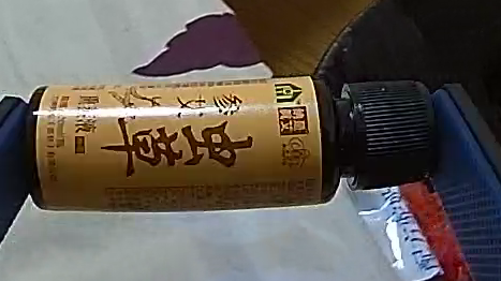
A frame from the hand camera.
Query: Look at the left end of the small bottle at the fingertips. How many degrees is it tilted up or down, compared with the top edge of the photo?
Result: down by 3 degrees
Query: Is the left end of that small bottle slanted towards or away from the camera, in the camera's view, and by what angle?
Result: towards by 1 degree
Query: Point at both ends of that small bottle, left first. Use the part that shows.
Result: <25, 151> and <435, 128>
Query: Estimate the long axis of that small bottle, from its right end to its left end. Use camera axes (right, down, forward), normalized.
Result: [-1.00, 0.06, -0.05]
